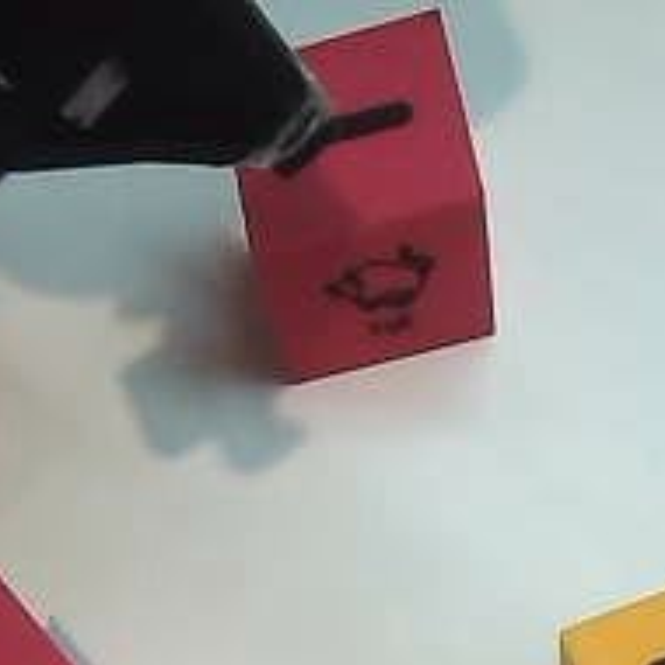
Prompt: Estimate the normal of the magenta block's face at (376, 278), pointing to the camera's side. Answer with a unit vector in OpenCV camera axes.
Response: x=0.16, y=0.79, z=-0.59

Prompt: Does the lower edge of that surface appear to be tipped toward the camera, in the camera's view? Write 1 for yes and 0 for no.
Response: 0

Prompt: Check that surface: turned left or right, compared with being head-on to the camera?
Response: right

